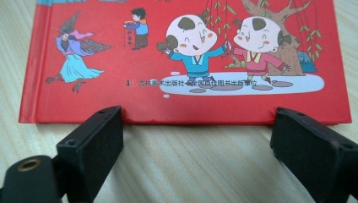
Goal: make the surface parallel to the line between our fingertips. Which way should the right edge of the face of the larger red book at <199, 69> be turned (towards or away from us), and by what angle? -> Turn it 2 deg away from us
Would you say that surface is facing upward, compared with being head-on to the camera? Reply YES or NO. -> YES
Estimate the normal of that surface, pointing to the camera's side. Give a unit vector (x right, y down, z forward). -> x=-0.03, y=-0.24, z=-0.97
